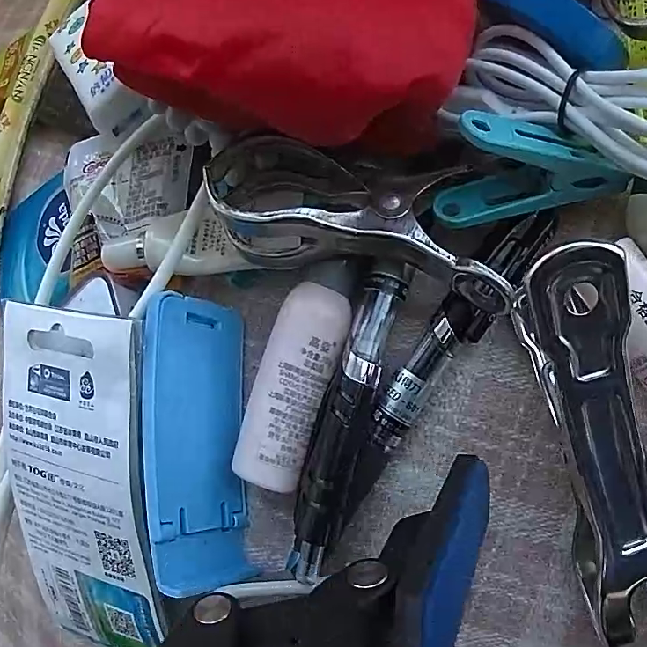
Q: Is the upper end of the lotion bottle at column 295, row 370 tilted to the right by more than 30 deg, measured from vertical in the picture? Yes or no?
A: No
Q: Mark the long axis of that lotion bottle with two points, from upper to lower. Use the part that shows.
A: column 341, row 257 and column 258, row 486
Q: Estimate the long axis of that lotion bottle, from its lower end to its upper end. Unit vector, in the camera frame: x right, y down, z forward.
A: (0.38, -0.92, 0.14)
